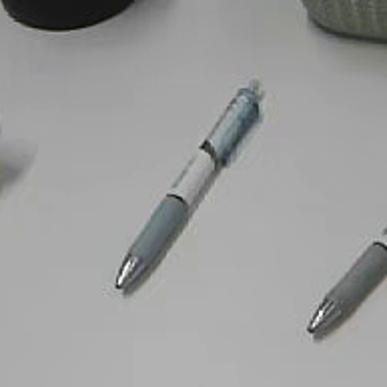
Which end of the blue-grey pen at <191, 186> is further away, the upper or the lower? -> The upper end.
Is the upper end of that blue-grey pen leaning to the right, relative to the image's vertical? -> Yes.
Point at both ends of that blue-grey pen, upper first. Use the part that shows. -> <261, 83> and <120, 290>
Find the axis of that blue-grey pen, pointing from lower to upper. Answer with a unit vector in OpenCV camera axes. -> (0.45, -0.68, 0.57)
